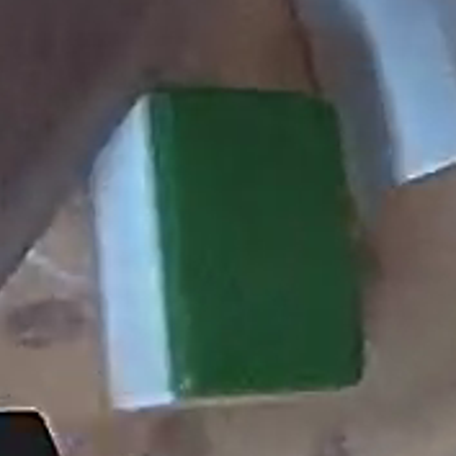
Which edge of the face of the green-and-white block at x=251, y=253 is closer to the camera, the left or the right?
Left.
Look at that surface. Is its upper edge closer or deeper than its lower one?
Deeper.
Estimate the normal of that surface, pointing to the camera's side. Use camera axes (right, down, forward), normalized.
(0.51, -0.17, -0.84)
